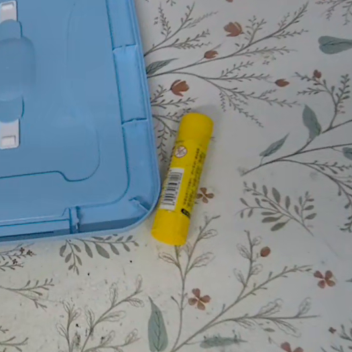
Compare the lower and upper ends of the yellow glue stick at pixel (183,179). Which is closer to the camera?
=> Lower.
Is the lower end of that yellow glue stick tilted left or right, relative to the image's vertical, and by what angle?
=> Left by 15 degrees.
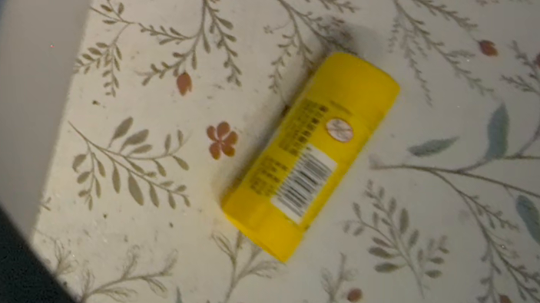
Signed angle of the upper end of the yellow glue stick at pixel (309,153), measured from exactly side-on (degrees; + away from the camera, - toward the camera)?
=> 13
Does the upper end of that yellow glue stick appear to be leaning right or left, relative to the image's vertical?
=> Right.
